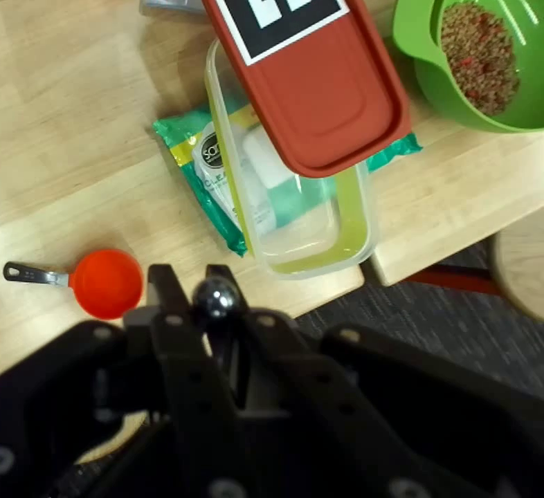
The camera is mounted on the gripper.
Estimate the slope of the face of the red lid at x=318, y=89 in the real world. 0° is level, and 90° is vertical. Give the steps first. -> Normal (right, down, forward): [0.30, 0.14, -0.94]
Up: [0.39, 0.11, -0.92]
Result: 6 degrees
